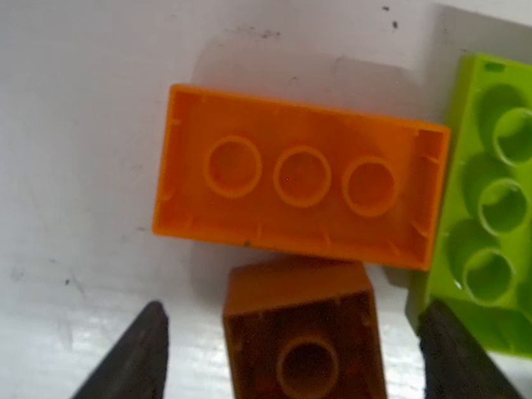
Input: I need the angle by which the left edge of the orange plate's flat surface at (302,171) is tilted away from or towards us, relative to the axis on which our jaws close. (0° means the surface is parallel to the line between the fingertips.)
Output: 6° towards
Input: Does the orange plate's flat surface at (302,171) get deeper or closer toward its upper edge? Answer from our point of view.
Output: closer
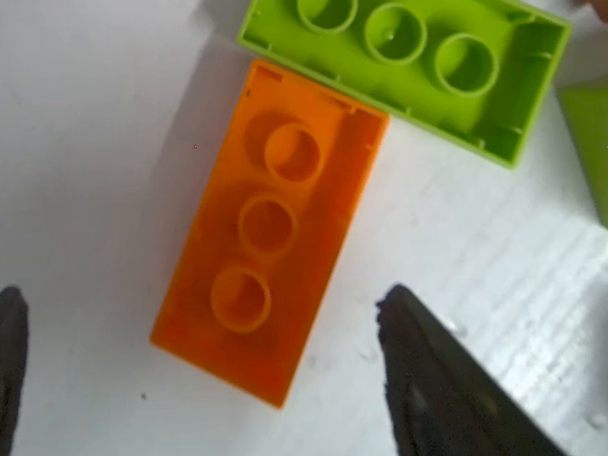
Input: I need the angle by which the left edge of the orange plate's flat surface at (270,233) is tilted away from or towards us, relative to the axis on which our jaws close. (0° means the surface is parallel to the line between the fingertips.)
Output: 6° away
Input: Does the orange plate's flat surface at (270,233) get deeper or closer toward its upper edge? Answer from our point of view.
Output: closer
